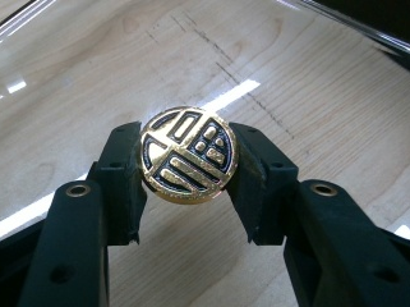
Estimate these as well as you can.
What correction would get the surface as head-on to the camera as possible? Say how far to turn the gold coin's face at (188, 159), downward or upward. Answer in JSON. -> {"turn": "down", "degrees": 20}
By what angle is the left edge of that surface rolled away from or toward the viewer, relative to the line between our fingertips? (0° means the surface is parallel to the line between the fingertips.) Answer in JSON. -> {"direction": "none", "degrees": 0}
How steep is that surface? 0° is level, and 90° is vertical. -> 4 degrees
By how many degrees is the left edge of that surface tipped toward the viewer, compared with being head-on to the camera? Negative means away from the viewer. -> 5
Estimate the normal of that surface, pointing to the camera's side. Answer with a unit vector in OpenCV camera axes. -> (0.14, -0.36, -0.92)
